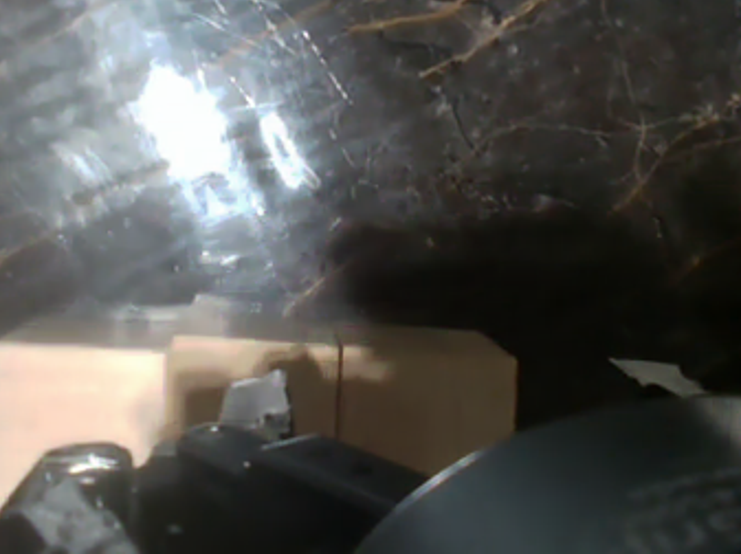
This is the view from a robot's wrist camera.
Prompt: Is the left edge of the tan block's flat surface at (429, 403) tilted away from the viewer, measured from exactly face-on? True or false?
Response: False

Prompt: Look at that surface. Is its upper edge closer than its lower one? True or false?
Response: True

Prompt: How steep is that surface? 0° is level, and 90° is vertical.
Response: 5°

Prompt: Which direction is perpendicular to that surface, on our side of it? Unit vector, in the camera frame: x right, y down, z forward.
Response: (0.12, 0.15, -0.98)

